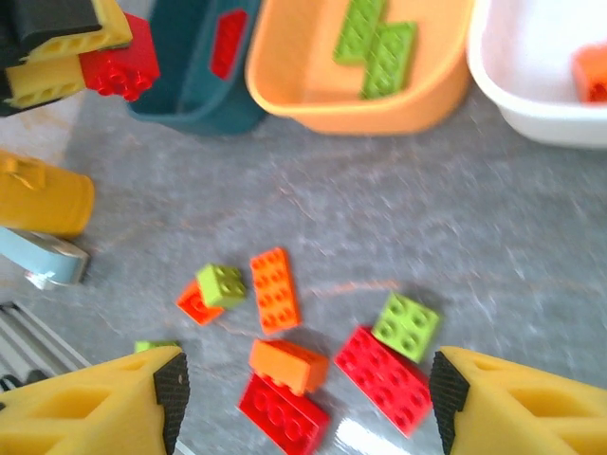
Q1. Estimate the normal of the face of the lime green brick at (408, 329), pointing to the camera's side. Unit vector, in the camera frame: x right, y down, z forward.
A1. (-0.53, -0.24, -0.81)

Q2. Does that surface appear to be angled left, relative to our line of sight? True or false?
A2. True.

